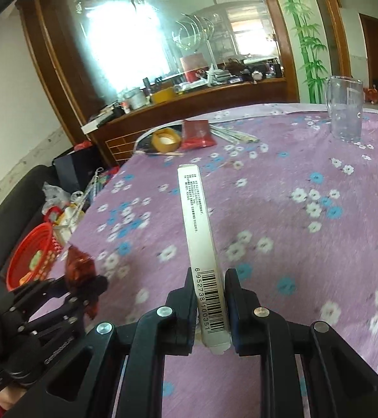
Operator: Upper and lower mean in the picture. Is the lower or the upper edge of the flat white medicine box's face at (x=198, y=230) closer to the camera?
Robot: lower
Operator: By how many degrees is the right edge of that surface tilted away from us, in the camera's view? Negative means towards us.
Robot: -3
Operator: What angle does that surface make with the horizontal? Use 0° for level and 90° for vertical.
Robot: 25 deg
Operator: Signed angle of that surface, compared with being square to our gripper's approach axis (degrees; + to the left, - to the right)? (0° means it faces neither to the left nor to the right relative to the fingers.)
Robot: 0
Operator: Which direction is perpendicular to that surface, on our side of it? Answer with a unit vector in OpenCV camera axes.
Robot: x=-0.09, y=-0.45, z=-0.89
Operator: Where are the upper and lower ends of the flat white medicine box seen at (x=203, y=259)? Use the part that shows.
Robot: (x=186, y=164) and (x=221, y=354)
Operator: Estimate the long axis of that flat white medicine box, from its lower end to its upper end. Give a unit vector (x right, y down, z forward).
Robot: x=-0.14, y=-0.88, z=0.44
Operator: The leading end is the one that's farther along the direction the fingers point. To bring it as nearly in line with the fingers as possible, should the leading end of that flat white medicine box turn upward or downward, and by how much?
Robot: turn it down by 53 deg
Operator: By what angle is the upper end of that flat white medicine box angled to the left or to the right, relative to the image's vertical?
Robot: left by 10 deg
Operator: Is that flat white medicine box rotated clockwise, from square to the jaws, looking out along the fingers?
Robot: no
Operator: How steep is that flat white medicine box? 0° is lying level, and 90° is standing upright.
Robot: 23 deg
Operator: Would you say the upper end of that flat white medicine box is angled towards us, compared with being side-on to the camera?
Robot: no
